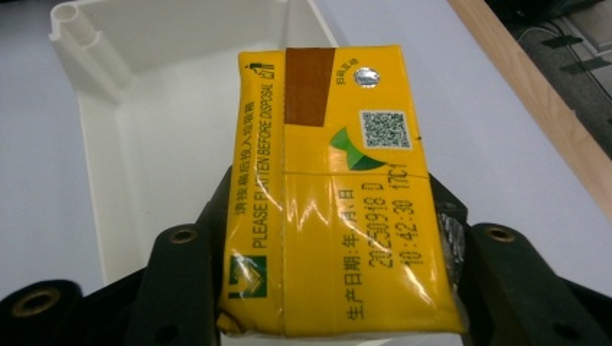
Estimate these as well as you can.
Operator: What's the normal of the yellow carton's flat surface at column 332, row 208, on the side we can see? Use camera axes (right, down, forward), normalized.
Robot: (-0.02, -0.39, -0.92)
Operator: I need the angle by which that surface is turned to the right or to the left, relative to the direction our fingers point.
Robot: Left by 3 degrees
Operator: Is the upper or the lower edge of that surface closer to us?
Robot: Lower
